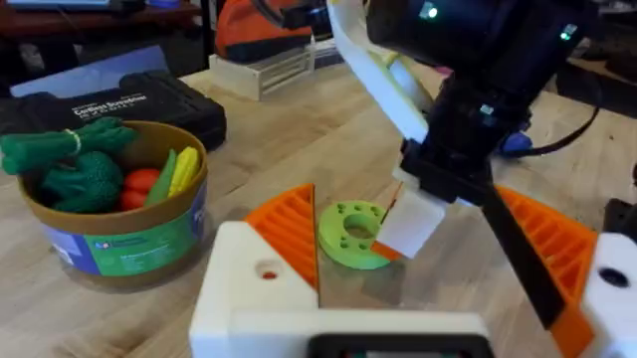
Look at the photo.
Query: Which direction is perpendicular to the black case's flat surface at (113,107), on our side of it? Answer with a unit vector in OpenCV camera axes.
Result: x=0.12, y=-0.80, z=-0.58
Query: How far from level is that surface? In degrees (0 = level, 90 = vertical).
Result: 1 deg
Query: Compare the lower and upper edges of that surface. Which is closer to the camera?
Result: Lower
